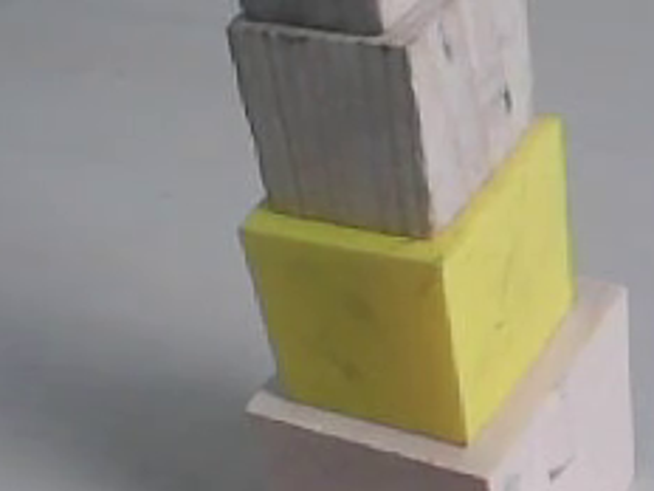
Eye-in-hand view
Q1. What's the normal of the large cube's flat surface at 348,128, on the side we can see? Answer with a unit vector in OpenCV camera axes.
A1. [-0.49, 0.56, -0.67]

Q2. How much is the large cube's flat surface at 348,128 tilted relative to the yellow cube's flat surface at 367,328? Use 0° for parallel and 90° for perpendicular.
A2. 2°.

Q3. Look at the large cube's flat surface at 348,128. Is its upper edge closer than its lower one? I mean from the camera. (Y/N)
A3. Y

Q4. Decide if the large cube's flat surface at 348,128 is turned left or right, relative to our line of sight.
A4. Left.

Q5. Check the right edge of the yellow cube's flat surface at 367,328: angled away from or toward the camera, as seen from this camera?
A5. Toward.

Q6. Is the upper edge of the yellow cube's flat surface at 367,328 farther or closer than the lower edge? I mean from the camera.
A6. Closer.

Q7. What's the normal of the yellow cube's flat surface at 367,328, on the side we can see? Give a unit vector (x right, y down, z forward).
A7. [-0.51, 0.56, -0.65]

